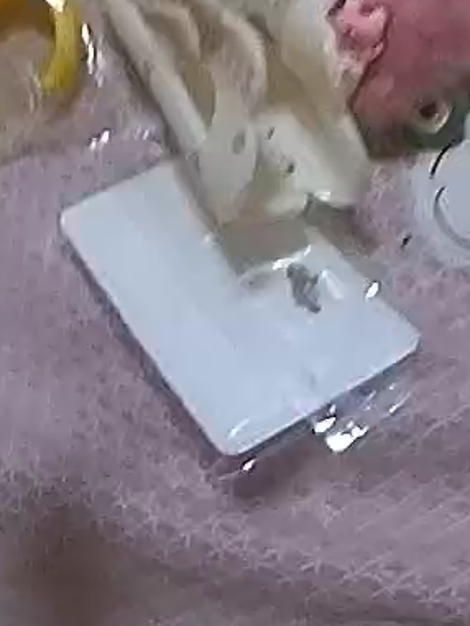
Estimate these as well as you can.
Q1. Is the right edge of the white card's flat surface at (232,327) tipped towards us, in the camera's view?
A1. yes

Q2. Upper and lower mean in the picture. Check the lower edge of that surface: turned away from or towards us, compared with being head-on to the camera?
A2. towards us

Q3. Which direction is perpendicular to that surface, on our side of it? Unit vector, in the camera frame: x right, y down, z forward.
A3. [-0.12, -0.50, -0.86]

